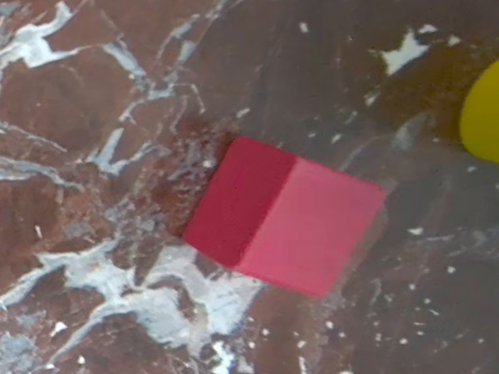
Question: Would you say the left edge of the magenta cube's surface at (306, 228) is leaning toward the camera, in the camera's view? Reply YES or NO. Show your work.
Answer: Normal (right, down, forward): (0.73, 0.38, -0.57)
Result: YES

